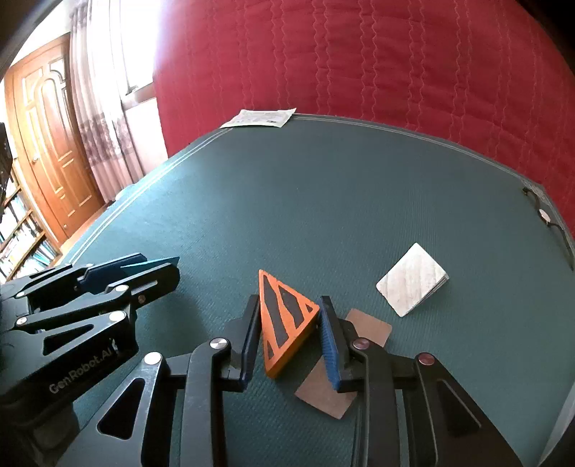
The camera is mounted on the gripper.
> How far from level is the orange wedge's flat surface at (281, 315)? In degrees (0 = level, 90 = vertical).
3°
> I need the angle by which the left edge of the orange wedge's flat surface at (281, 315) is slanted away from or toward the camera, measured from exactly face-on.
Away by 3°
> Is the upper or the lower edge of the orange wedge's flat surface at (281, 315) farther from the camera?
Upper
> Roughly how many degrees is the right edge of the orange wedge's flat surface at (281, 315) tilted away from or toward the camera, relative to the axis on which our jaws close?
Toward by 1°
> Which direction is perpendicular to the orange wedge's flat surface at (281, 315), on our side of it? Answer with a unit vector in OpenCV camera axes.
[-0.02, -0.71, -0.71]
